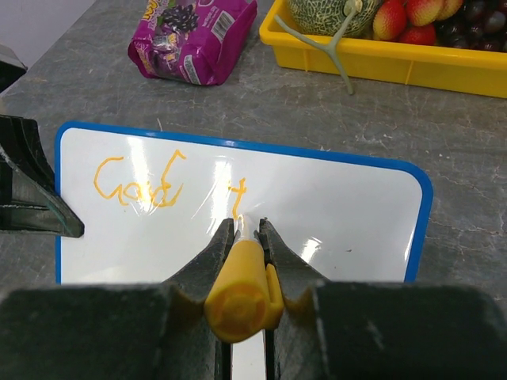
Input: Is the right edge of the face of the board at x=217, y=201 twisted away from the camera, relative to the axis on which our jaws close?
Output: No
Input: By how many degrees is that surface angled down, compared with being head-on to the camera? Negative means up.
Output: 9
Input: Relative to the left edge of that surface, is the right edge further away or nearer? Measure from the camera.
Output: Nearer
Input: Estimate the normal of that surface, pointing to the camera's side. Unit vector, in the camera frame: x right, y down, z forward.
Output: (-0.32, 0.10, -0.94)
